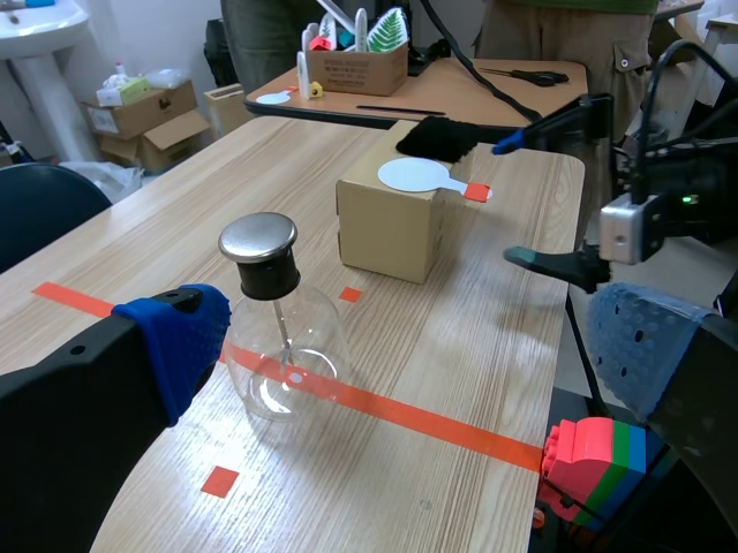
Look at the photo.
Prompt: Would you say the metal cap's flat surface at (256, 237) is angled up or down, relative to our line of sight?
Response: Up.

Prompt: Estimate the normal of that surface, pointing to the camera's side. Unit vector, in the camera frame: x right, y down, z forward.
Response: [-0.03, -0.73, -0.68]

